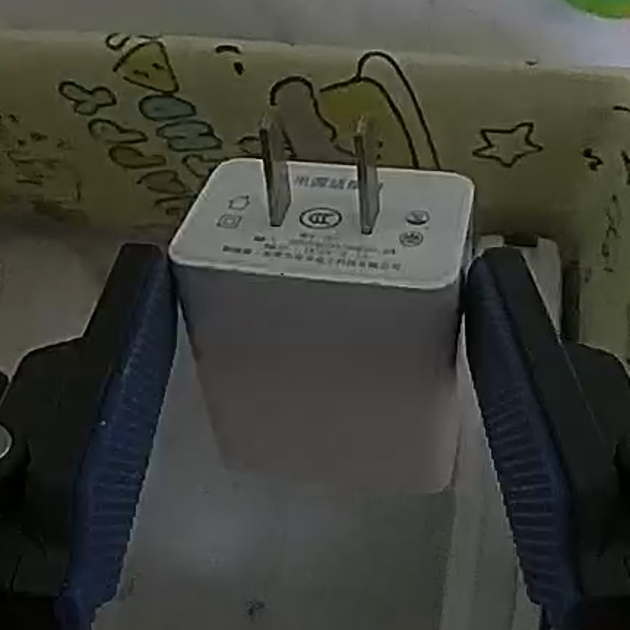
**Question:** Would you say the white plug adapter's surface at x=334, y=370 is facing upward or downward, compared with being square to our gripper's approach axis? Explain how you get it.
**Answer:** Normal (right, down, forward): x=-0.17, y=0.70, z=-0.70
Fingers: x=0.00, y=-0.53, z=0.85
Result: down

